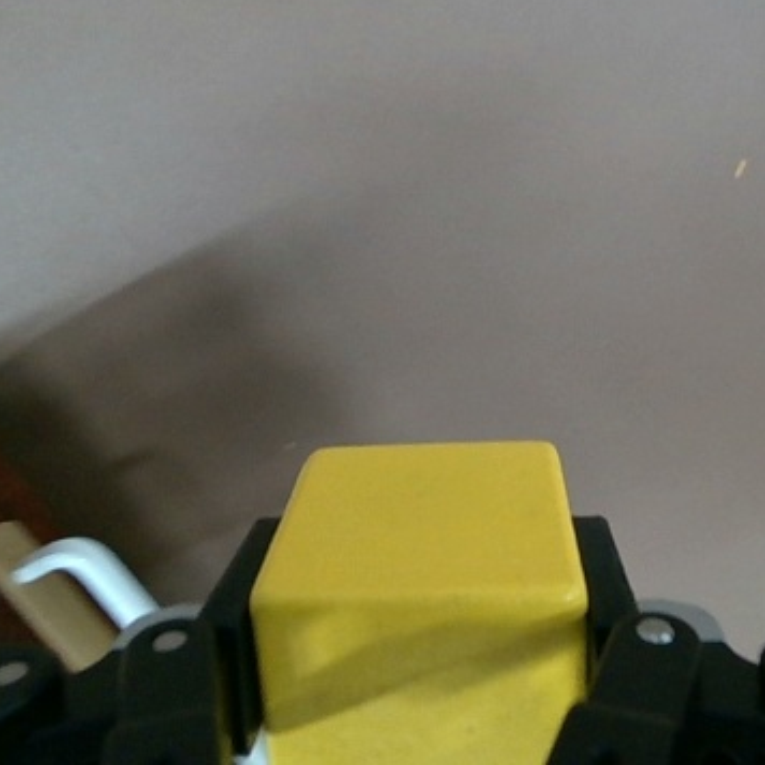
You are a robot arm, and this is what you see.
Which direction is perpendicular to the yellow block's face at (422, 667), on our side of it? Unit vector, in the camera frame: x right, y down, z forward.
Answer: [-0.15, 0.34, -0.93]
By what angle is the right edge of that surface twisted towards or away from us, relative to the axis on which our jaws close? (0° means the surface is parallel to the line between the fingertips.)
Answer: towards by 2 degrees
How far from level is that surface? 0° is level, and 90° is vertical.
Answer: 7 degrees
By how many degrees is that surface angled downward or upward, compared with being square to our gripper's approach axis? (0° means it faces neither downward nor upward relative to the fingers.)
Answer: down by 4 degrees
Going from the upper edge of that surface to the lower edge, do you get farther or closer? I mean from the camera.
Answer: farther
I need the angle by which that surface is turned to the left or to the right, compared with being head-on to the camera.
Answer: left by 7 degrees
